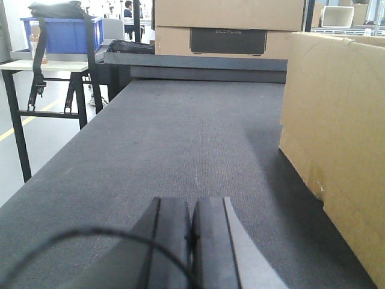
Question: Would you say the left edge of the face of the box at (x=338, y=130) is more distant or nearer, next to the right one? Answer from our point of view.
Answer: more distant

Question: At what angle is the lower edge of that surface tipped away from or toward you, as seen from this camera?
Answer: 5° away

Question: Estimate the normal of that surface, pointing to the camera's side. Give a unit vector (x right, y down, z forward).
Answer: x=-1.00, y=0.04, z=0.00

